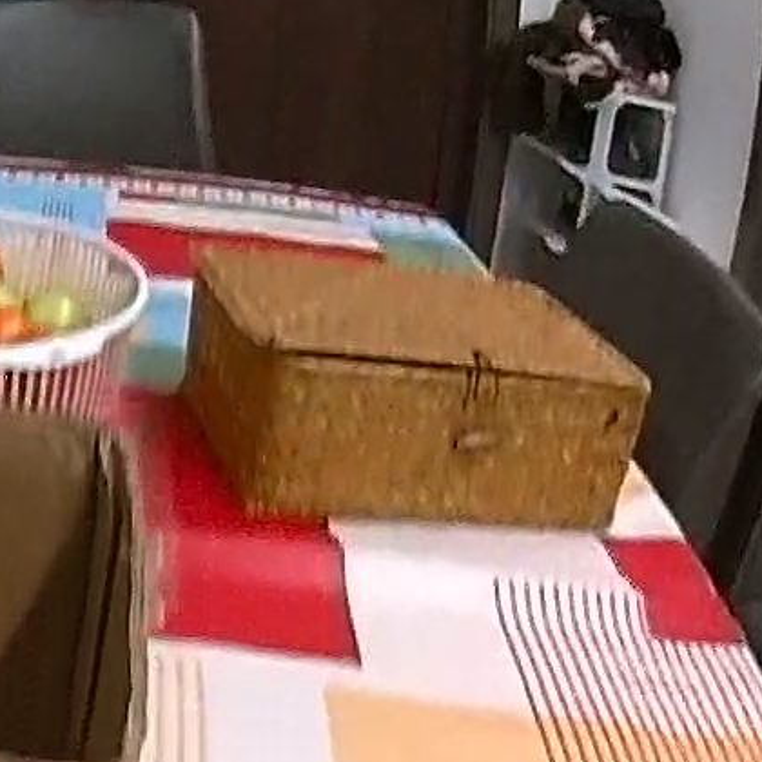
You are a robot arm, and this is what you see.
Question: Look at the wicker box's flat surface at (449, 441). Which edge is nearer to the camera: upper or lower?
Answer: Upper

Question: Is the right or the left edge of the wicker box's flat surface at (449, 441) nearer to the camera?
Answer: Left

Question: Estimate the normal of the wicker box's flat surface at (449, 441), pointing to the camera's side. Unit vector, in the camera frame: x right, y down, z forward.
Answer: (0.37, 0.39, -0.84)

